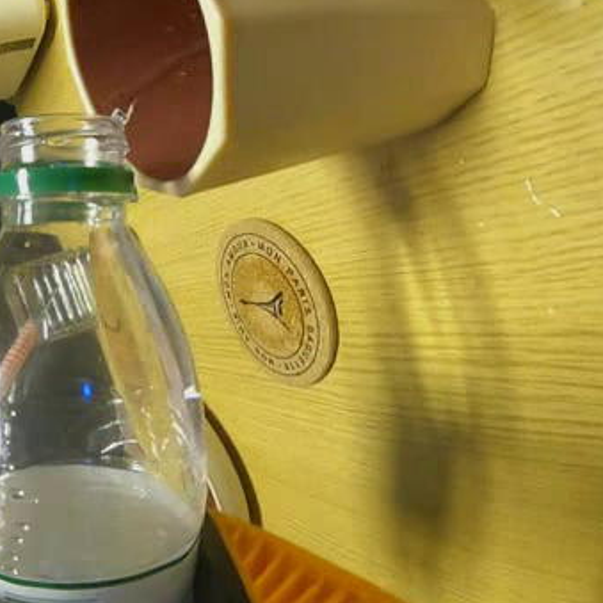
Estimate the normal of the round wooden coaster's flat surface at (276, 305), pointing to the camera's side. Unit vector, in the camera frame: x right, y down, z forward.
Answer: x=-0.74, y=0.28, z=-0.61
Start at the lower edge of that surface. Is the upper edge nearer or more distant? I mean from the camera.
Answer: Nearer.
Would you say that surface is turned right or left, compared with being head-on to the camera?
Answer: Left.
